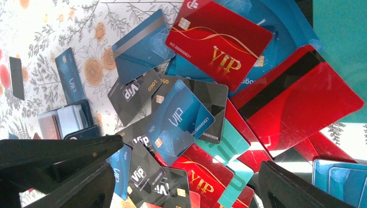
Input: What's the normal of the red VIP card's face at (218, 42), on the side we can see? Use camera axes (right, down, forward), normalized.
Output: [-0.50, 0.13, -0.86]
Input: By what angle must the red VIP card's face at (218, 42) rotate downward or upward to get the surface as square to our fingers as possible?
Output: turn it downward by 17°
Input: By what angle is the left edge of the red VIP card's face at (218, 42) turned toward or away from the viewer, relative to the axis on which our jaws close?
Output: away from the viewer by 28°
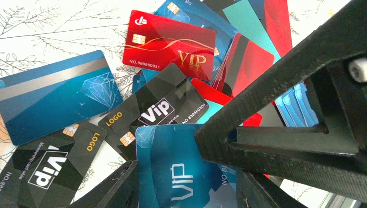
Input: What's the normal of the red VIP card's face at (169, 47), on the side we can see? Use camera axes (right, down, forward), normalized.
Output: [0.28, -0.12, -0.95]
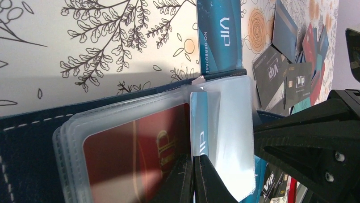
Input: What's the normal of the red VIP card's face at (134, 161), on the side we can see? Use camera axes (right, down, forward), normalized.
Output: [0.68, 0.01, -0.73]
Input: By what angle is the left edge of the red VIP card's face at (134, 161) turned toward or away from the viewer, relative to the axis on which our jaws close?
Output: toward the viewer by 47°
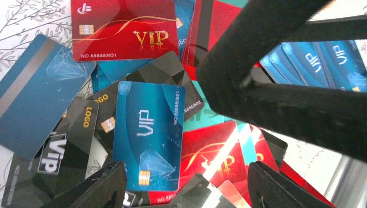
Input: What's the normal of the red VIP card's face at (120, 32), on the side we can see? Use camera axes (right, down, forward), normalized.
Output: [0.18, -0.11, -0.98]
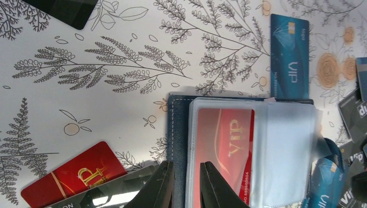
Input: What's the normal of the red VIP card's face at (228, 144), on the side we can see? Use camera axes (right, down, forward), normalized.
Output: [0.38, 0.04, -0.92]
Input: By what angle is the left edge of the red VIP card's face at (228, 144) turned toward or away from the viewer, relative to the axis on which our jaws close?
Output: toward the viewer by 24°
